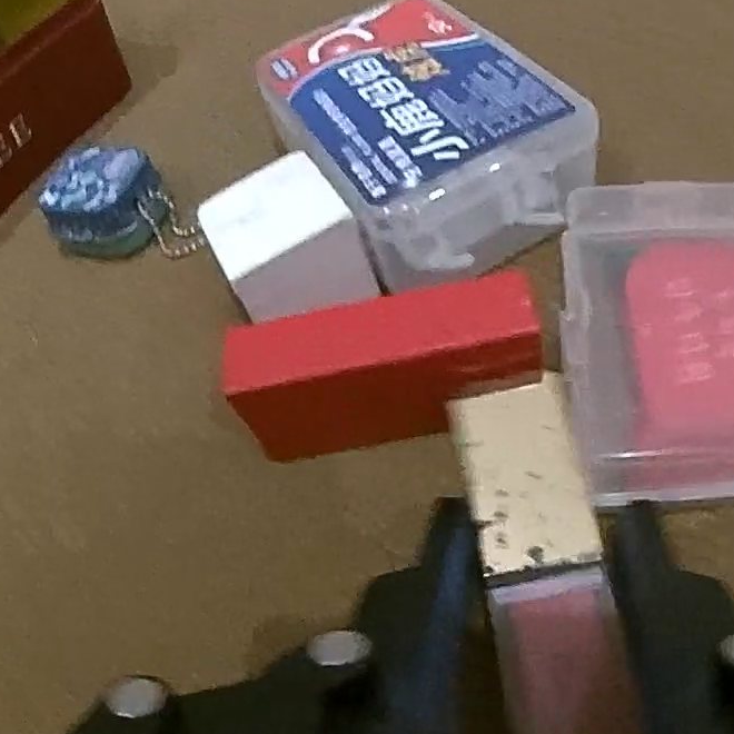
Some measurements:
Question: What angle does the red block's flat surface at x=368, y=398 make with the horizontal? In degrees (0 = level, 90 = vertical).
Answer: 83 degrees.

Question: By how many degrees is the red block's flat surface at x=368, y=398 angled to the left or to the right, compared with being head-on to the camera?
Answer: 5 degrees right.

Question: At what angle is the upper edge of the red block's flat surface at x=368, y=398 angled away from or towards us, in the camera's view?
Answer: 54 degrees towards.

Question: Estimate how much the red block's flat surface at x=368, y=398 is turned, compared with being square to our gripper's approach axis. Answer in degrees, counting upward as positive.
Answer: -35

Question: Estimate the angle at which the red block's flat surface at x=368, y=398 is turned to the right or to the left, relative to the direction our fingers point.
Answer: 15 degrees right.

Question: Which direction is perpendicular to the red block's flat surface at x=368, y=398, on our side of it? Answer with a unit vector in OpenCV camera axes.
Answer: [0.04, 0.78, -0.63]

